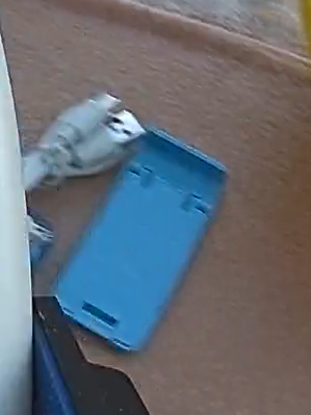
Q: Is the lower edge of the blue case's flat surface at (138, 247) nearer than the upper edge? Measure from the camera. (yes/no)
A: Yes.
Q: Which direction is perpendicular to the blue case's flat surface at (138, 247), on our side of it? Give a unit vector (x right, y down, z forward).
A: x=0.24, y=-0.39, z=-0.89
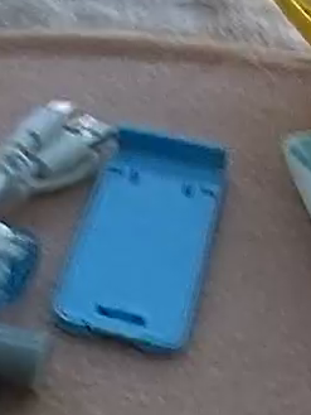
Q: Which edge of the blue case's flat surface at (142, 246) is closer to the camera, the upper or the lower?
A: Lower.
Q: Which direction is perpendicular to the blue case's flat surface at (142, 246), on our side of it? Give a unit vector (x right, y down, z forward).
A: x=0.10, y=-0.69, z=-0.71
